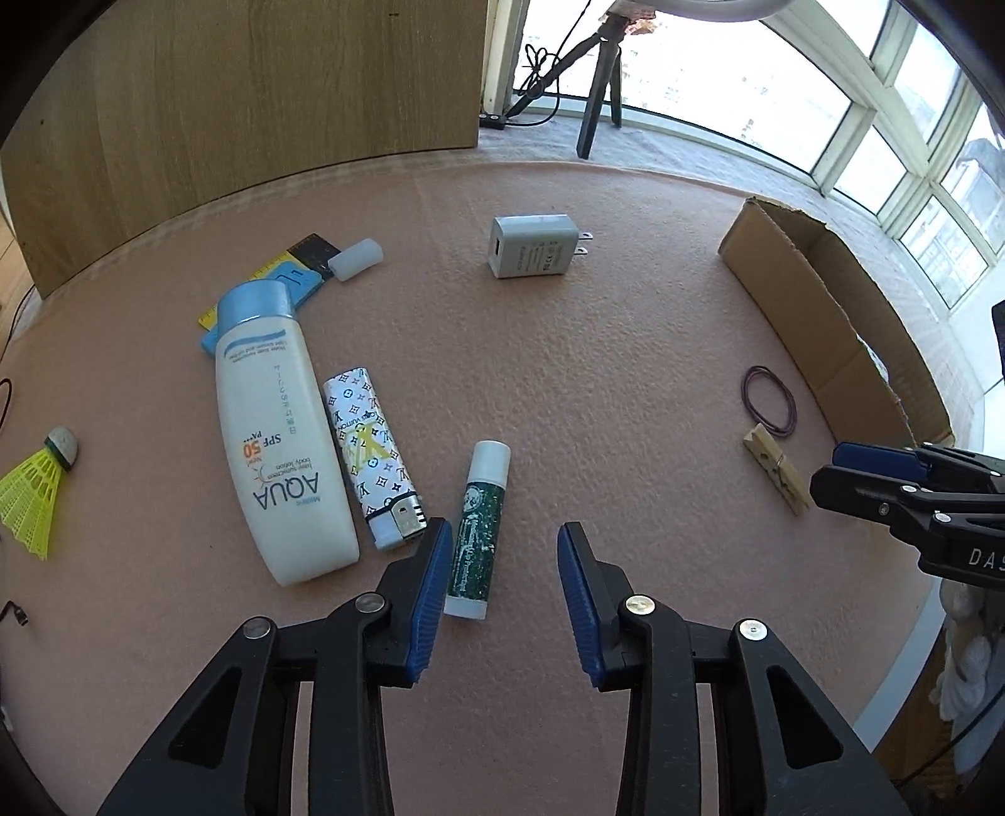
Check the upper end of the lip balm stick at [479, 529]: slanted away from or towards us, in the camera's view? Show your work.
Ends: upper [495, 441]; lower [464, 618]
Axis, lower to upper (right, down, forward): [0.15, -0.85, 0.51]
Result: away
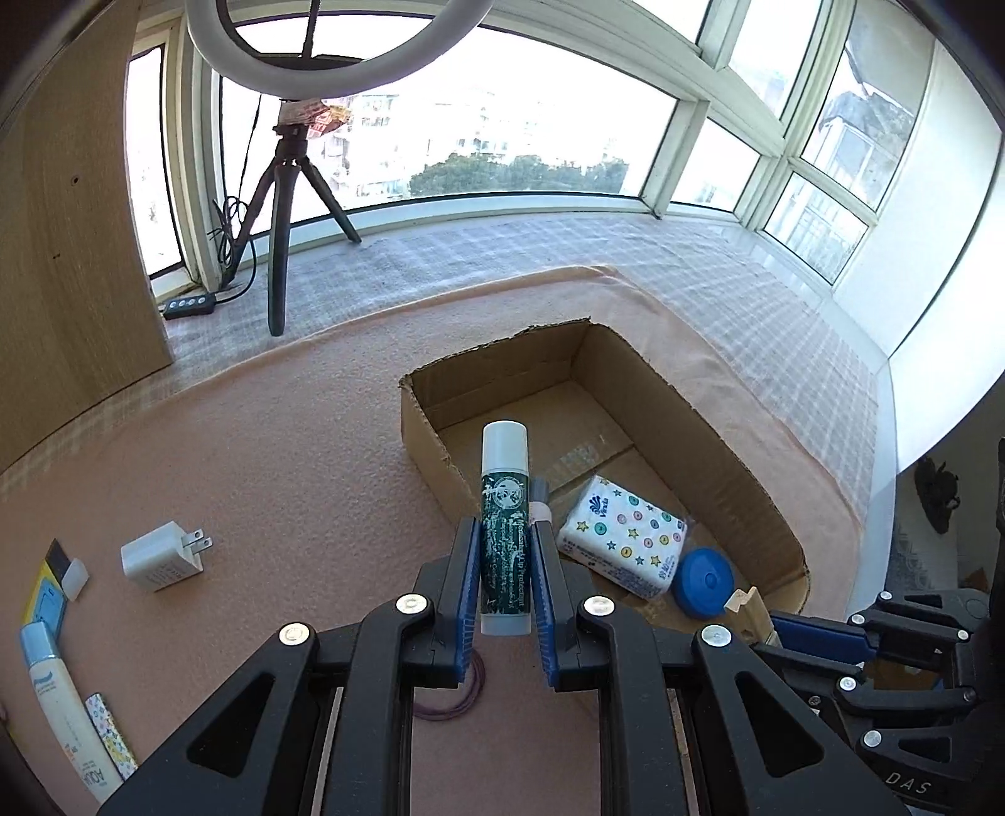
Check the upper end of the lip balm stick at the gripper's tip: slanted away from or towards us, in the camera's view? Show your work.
Ends: upper [506, 420]; lower [503, 636]
Axis, lower to upper (right, down, forward): [0.02, -0.86, 0.51]
Result: away
